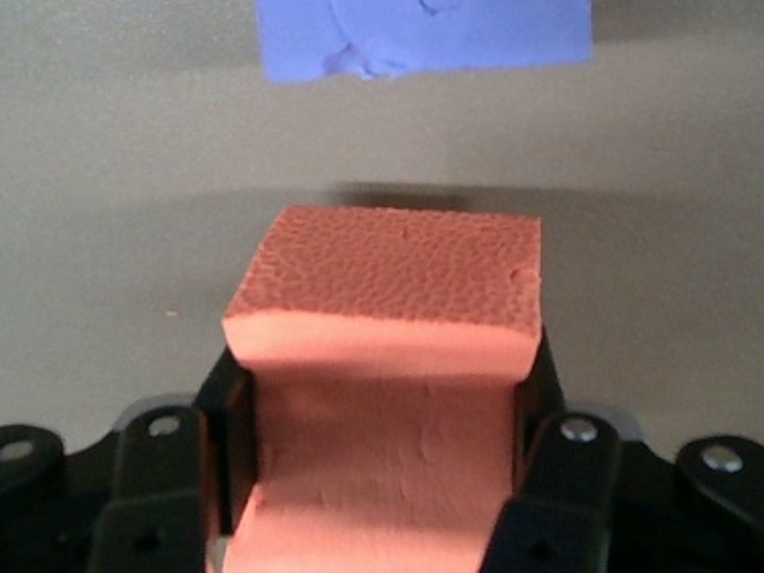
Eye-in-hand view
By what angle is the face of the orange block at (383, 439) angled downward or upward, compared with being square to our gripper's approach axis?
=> Downward by 7 degrees
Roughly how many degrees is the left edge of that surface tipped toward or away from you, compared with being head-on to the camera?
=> Away from me by 8 degrees
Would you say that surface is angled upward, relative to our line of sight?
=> No
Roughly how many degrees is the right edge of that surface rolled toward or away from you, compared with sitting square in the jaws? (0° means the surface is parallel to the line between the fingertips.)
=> Toward me by 3 degrees
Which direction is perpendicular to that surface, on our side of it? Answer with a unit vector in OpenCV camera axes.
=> [-0.11, 0.43, -0.90]
